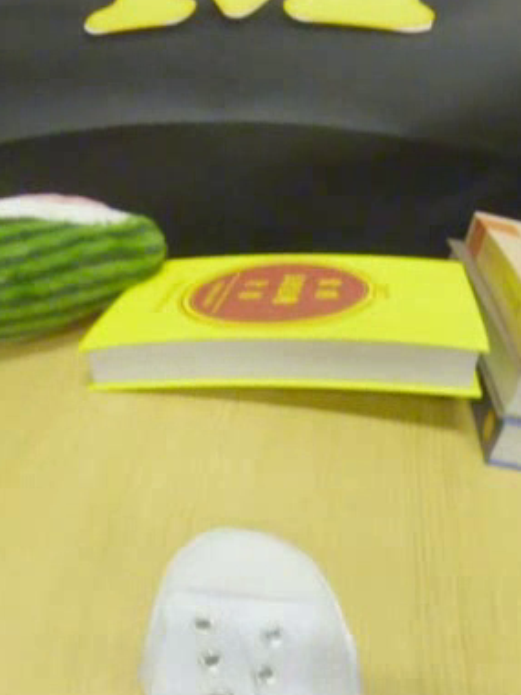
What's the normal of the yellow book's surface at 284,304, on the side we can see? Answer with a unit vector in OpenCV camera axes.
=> [-0.10, -0.86, -0.51]
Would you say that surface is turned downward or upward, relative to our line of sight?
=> upward
